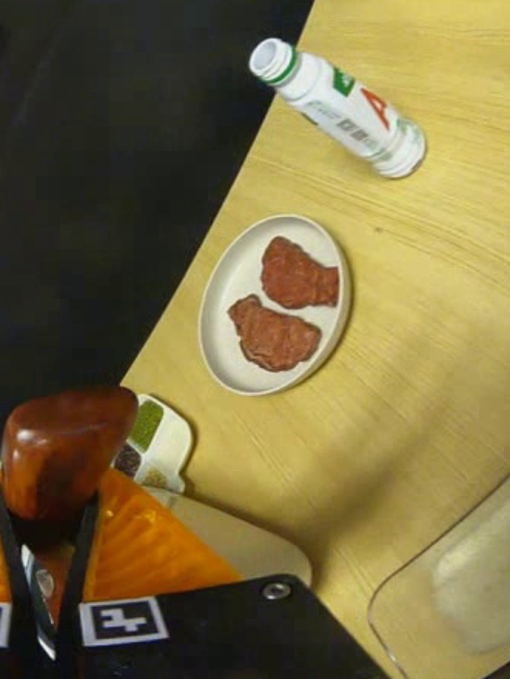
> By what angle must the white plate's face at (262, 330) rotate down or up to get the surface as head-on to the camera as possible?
Turn it 14° down
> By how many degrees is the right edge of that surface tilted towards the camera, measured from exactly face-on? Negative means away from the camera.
42
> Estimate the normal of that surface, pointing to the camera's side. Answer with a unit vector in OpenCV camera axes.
x=-0.66, y=-0.17, z=-0.73
